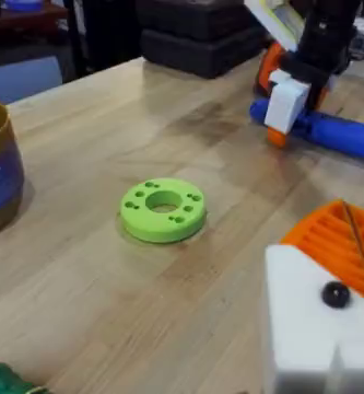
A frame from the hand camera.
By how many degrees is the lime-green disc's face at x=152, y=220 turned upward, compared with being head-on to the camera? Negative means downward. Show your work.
Normal (right, down, forward): (-0.04, -0.78, -0.62)
Result: 48

